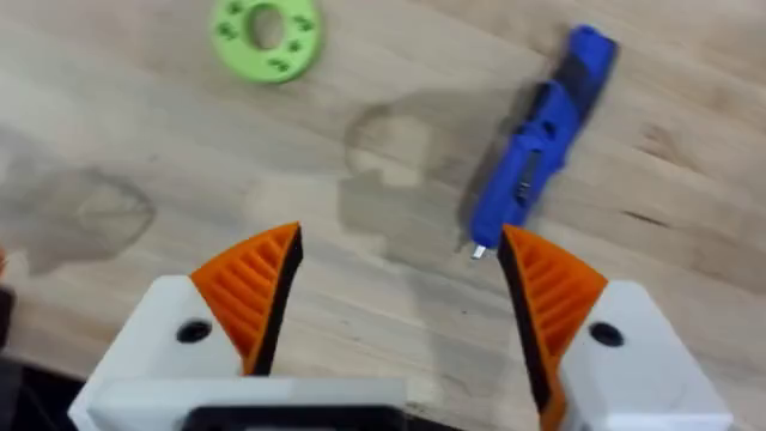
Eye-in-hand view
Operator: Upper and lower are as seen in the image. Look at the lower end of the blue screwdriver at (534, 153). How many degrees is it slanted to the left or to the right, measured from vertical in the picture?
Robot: Left by 31°.
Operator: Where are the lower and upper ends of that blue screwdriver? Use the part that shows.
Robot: (471, 256) and (606, 33)
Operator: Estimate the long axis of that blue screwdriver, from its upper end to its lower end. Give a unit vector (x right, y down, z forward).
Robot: [-0.48, 0.86, 0.16]
